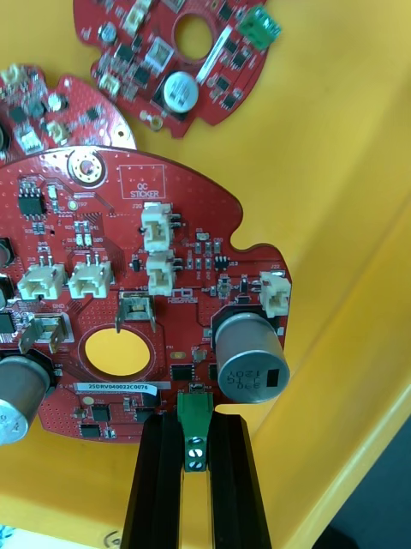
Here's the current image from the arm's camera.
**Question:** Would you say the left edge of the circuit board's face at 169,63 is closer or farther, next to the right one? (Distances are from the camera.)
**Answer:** Closer

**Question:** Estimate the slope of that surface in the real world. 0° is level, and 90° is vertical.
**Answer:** 10 degrees

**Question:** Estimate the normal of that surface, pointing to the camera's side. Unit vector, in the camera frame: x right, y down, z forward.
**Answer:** (0.31, 0.35, -0.88)

